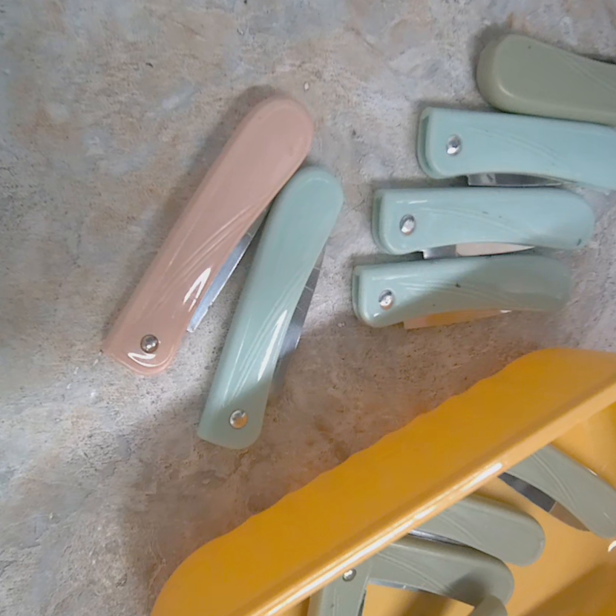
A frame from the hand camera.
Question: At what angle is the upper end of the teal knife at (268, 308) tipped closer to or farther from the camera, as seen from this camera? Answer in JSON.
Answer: {"direction": "closer", "degrees": 2}

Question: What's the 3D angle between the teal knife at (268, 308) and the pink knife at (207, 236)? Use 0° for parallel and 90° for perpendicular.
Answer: 13°

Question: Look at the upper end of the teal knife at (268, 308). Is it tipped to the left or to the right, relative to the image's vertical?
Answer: right

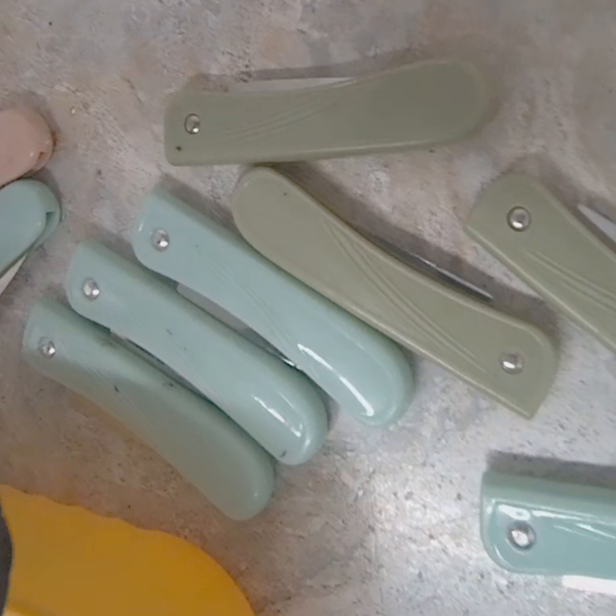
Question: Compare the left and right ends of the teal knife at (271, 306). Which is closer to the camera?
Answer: right

